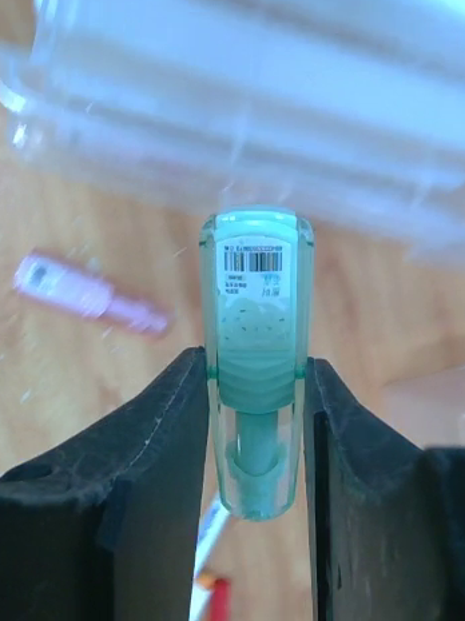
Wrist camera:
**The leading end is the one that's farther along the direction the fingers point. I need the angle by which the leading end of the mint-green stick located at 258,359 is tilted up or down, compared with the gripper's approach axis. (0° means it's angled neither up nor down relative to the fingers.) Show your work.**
Ends: upper 257,206; lower 260,520
Axis, lower to upper (right, down, forward): x=-0.02, y=-0.94, z=-0.35
Fingers: x=0.05, y=-0.78, z=0.62
Result: 59° up

